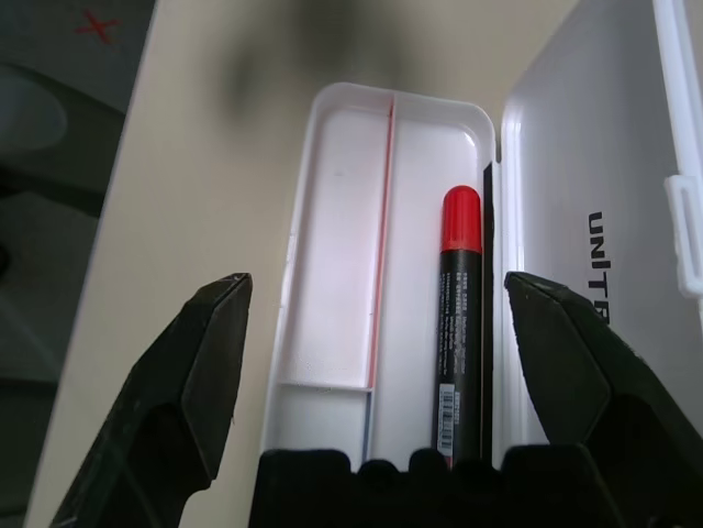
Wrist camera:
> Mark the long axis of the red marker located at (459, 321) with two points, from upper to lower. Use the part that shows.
(461, 186) and (455, 466)
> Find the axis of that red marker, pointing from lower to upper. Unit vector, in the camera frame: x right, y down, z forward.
x=0.09, y=-0.95, z=0.30
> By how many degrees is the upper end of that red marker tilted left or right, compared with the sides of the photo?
Right by 1°.
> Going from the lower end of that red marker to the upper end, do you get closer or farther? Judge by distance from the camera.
Farther.
